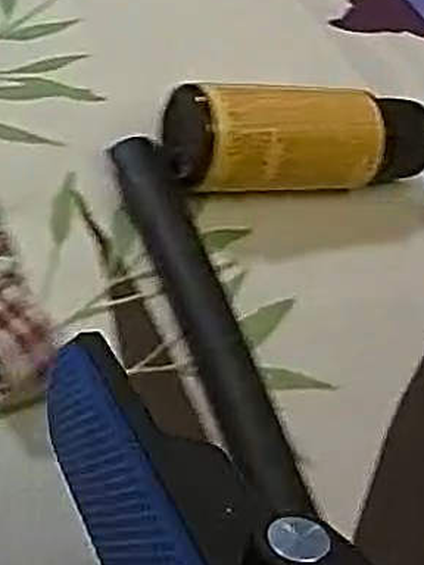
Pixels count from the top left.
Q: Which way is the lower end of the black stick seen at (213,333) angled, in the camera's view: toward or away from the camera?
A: toward the camera
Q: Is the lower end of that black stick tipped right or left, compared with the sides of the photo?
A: right
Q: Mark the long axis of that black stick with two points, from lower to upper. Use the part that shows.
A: (289,528) and (125,141)
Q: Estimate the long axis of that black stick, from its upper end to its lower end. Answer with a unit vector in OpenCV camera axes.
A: [0.40, 0.82, -0.41]
